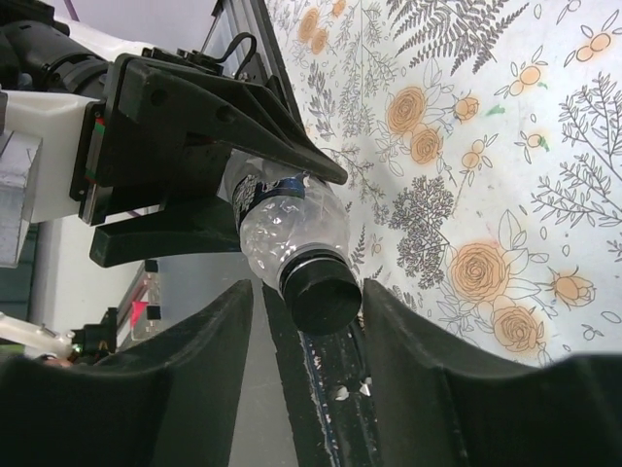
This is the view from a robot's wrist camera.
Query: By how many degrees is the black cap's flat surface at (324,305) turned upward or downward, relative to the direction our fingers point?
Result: 24° up.
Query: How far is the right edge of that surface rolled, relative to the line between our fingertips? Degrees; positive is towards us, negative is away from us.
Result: -11
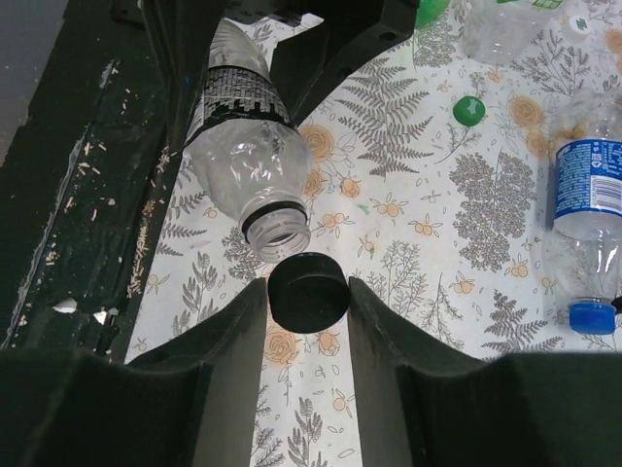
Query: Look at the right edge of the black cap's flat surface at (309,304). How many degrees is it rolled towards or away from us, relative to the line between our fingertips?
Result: 6° away.
